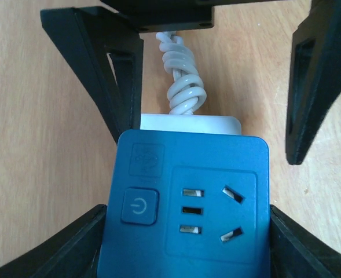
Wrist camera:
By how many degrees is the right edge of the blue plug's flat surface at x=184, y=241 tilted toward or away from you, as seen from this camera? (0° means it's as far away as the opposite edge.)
Toward me by 4°.
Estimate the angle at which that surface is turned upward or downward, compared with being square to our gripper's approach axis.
Upward by 43°.
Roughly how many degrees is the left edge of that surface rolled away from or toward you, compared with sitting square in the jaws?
Away from me by 4°.
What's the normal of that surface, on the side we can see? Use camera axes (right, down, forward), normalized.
[-0.13, -0.29, -0.95]
